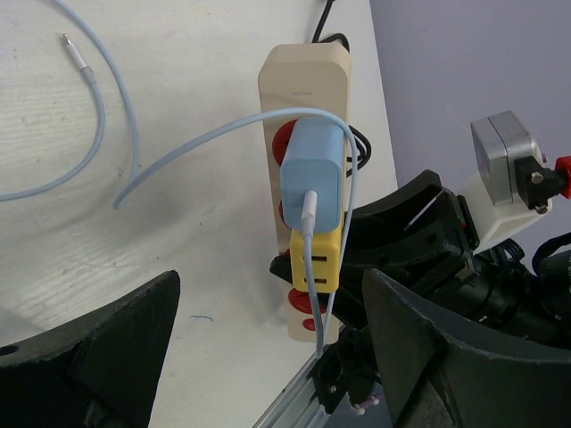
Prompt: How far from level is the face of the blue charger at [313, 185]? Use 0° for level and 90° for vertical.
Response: 66 degrees

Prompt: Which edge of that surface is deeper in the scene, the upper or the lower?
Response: lower

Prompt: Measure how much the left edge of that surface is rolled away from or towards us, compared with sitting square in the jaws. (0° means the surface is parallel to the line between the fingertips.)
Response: away by 8 degrees

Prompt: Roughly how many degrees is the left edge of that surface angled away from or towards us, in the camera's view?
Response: away by 5 degrees

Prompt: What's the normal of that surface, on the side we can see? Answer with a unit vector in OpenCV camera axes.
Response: [-0.14, 0.56, -0.81]

